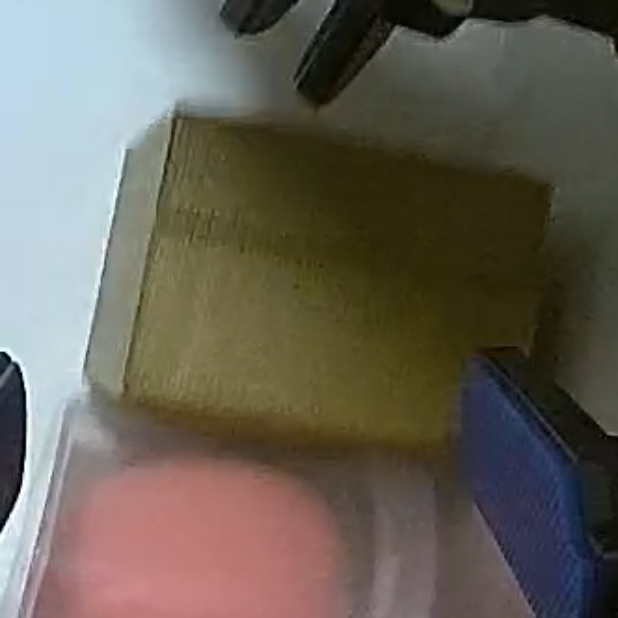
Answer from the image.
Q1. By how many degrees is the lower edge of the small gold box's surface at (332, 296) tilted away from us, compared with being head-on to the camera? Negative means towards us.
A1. -1

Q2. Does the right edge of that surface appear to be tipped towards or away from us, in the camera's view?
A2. away from us

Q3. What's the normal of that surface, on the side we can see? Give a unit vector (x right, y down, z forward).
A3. (0.21, -0.01, -0.98)

